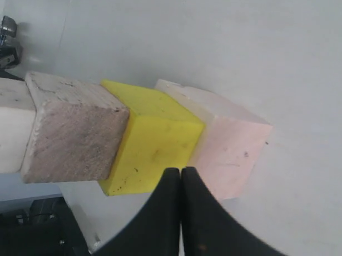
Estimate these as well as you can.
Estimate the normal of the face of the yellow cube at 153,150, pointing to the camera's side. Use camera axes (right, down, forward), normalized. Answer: [0.53, 0.47, -0.71]
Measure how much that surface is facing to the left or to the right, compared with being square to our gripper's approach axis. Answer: 33 degrees right
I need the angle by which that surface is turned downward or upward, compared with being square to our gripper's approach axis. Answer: 9 degrees down
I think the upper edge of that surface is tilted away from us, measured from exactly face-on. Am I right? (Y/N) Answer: N
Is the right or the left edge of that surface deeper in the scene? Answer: right
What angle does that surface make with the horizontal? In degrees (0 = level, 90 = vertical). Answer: 89 degrees
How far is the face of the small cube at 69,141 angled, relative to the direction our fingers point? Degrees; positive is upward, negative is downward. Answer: -6
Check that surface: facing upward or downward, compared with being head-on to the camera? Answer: down
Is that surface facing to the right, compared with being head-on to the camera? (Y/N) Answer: Y
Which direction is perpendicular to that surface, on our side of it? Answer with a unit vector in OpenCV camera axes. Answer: [0.55, 0.43, -0.72]
